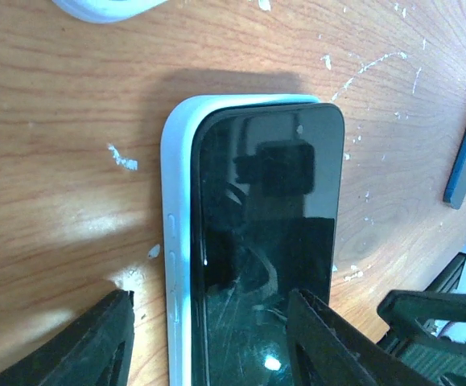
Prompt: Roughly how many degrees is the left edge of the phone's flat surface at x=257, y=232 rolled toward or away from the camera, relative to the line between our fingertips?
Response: 37° toward

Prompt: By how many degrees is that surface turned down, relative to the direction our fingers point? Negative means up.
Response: -8

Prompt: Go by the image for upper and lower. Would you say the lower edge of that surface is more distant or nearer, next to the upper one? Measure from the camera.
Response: more distant

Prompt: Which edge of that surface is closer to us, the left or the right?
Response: left

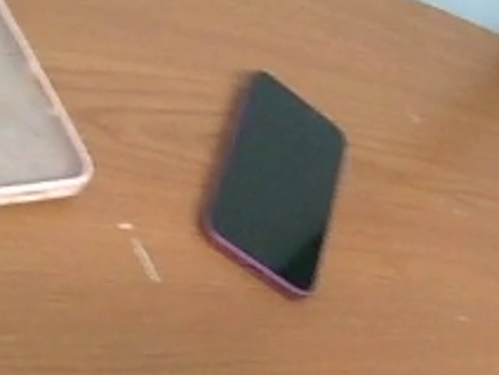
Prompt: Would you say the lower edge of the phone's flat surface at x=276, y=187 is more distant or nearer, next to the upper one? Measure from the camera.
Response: nearer

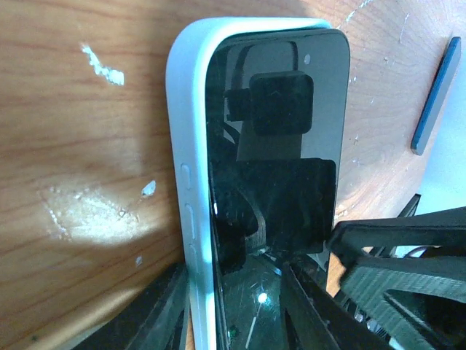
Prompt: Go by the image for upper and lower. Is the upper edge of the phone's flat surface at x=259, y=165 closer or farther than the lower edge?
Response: closer

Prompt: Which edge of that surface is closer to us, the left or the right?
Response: left

